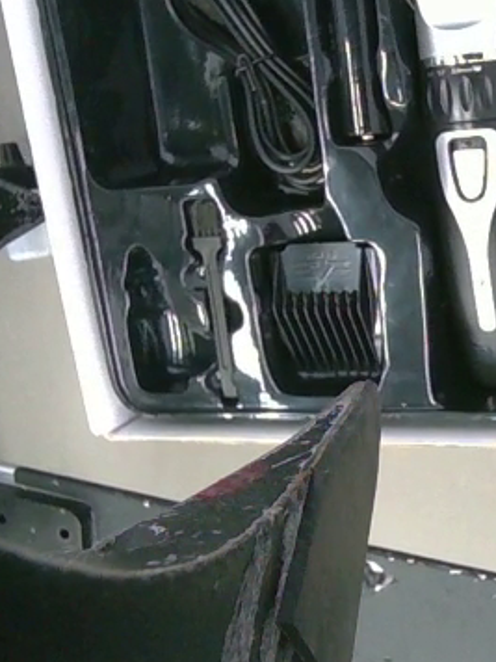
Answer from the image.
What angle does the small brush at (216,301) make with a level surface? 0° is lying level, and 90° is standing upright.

1 deg

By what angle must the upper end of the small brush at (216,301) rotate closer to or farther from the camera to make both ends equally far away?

Turn it 10 deg farther from the camera

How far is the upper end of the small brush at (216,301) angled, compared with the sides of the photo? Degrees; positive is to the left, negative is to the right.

8

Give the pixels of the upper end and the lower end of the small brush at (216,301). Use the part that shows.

(202,199) and (231,402)

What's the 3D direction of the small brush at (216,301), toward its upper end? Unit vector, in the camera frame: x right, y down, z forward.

x=-0.13, y=-0.97, z=-0.22

